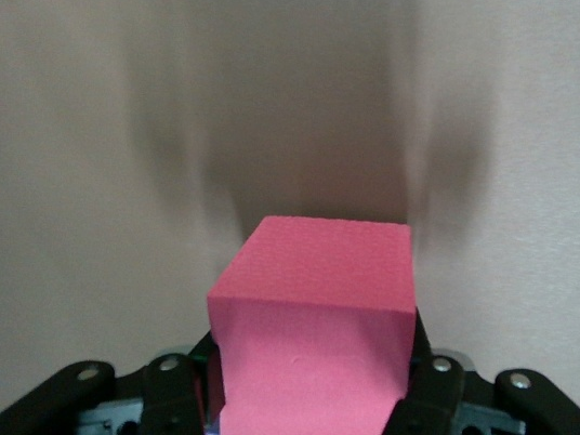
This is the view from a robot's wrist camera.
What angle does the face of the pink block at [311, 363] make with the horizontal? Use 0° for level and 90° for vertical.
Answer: 7°
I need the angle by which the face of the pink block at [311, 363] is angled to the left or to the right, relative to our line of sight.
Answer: to the left by 13°
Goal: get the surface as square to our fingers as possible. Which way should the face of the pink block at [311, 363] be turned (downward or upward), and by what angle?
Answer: turn it upward by 12°
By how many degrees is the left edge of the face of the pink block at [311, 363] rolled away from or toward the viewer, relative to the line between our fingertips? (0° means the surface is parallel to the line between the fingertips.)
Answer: away from the viewer by 6°
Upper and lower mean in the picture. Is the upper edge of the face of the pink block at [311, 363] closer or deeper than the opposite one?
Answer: closer
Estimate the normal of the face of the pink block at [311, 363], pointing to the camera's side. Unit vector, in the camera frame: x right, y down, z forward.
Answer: (-0.23, 0.37, -0.90)
